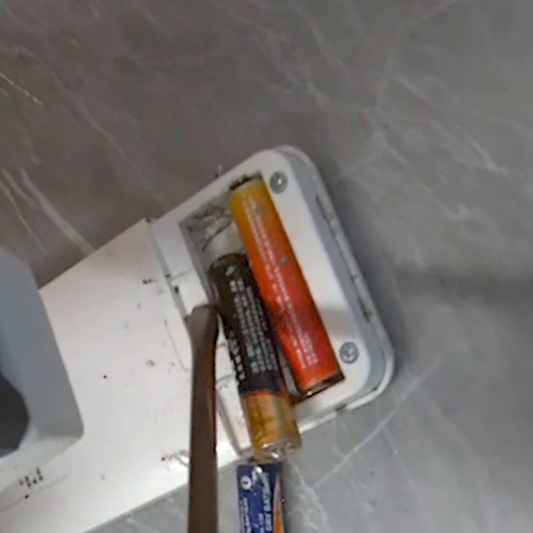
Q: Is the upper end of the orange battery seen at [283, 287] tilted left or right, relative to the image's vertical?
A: Left.
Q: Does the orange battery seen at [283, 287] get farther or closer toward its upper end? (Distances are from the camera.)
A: Farther.
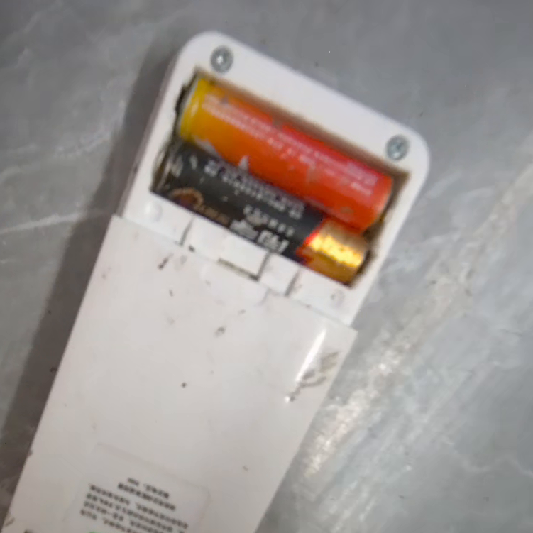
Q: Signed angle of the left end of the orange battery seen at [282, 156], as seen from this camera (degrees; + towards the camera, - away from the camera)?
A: 4
